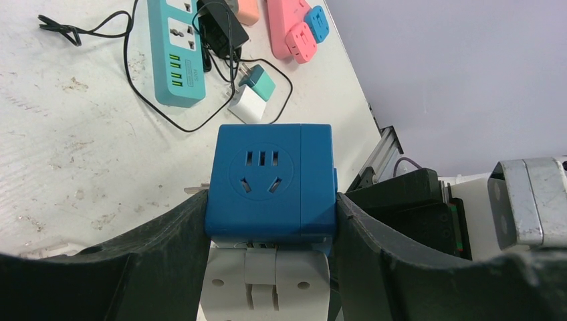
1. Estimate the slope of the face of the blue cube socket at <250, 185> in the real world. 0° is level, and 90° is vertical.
50°
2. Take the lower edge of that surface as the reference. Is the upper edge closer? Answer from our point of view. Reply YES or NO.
NO
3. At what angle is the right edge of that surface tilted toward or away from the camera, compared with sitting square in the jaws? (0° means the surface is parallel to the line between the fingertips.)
2° toward
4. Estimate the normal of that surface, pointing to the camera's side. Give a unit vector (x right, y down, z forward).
x=-0.03, y=-0.49, z=-0.87
